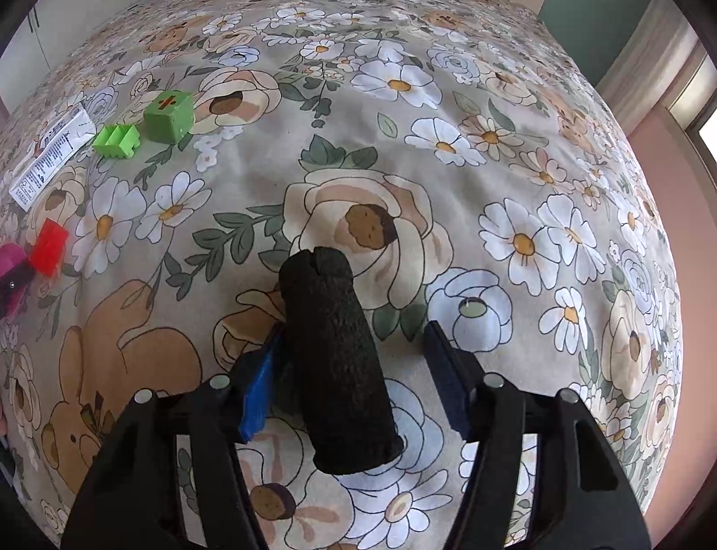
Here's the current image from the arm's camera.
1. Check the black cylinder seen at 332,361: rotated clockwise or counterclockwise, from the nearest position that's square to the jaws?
counterclockwise
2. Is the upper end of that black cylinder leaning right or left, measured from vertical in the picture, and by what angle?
left by 15 degrees
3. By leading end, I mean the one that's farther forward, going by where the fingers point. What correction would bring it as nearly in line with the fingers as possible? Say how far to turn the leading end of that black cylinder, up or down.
turn it down by 50 degrees
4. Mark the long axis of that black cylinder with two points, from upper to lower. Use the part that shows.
306,249 and 363,470
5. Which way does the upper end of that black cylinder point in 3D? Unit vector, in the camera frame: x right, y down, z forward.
x=-0.26, y=-0.89, z=0.37
